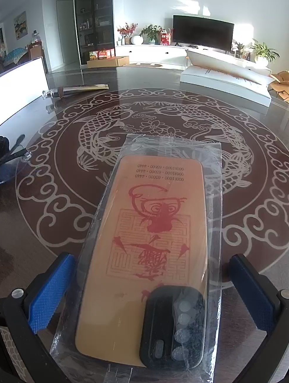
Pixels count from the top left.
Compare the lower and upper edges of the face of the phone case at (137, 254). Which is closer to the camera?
The lower edge.

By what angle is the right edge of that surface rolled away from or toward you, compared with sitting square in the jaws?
1° toward me.

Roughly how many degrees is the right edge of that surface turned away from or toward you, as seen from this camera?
4° toward me.

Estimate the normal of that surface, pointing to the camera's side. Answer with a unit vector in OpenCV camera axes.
x=-0.03, y=-0.66, z=-0.75

